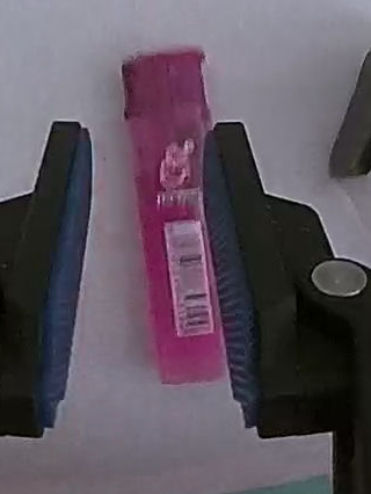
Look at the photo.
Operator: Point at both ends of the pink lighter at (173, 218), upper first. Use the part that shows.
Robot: (157, 51) and (189, 382)
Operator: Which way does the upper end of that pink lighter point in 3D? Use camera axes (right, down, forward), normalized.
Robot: [-0.10, -0.99, -0.01]
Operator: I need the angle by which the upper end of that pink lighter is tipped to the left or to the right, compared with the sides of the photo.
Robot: 6 degrees left
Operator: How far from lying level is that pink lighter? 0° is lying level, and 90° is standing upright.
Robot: 1 degree
